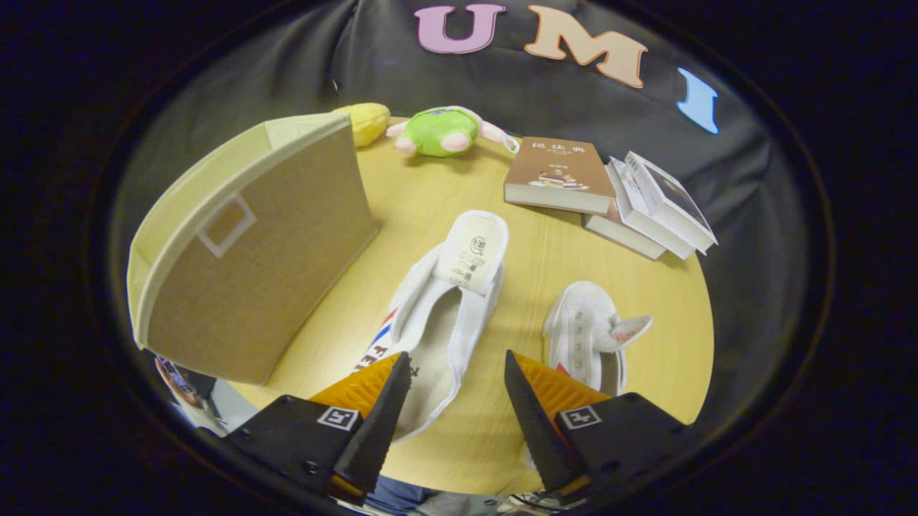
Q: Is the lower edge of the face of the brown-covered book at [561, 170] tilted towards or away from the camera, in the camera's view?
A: Towards.
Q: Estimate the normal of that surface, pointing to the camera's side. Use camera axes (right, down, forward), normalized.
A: x=-0.16, y=-0.64, z=-0.75
